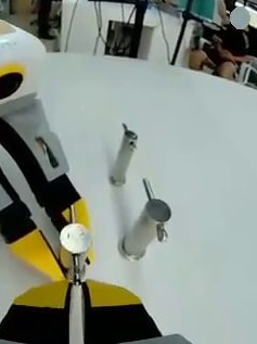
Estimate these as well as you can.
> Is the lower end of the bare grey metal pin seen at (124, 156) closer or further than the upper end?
Further
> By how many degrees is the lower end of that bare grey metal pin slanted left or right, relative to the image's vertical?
18 deg left
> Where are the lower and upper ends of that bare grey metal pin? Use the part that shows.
(114, 185) and (133, 127)
